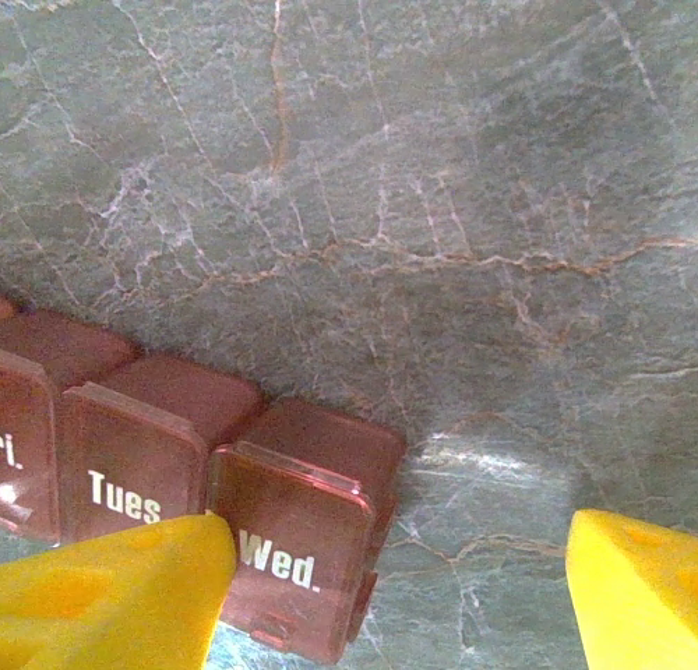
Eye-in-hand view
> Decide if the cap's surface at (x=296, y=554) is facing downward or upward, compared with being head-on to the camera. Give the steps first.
Normal (right, down, forward): x=-0.34, y=0.31, z=-0.89
Result: Down.
